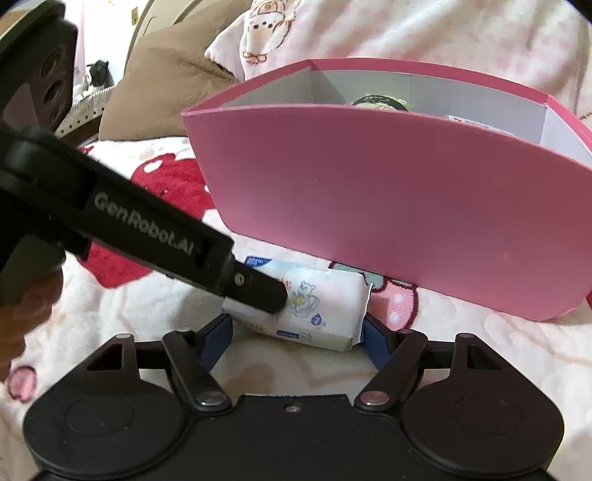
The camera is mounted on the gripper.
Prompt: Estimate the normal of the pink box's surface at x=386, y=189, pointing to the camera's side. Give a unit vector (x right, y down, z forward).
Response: (-0.49, 0.67, -0.57)

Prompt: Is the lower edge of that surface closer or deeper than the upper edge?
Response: Deeper.

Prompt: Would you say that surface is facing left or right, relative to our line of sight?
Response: Left.

